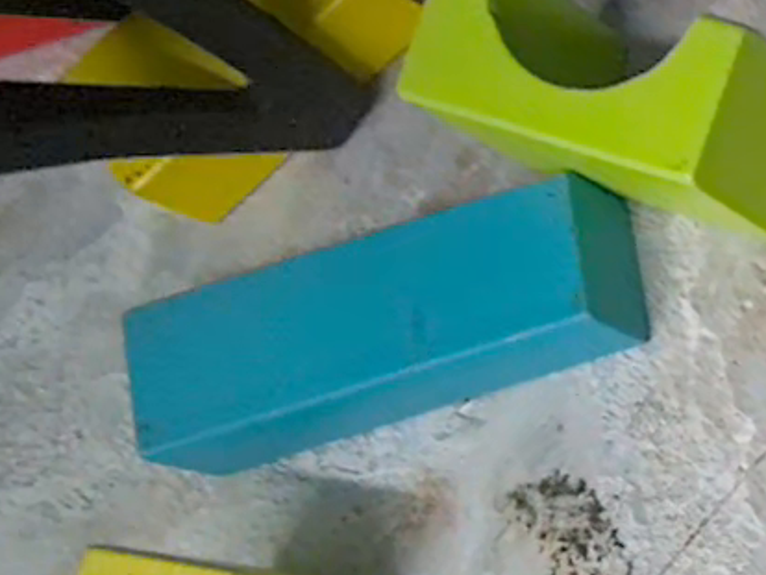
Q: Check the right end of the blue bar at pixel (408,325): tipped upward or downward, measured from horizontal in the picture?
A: Upward.
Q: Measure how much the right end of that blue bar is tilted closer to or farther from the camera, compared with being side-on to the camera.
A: Closer to the camera by 37°.
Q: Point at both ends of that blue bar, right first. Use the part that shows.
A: (649,248) and (113,419)
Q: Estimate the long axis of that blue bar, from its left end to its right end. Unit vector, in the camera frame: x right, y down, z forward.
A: [0.72, -0.35, -0.59]
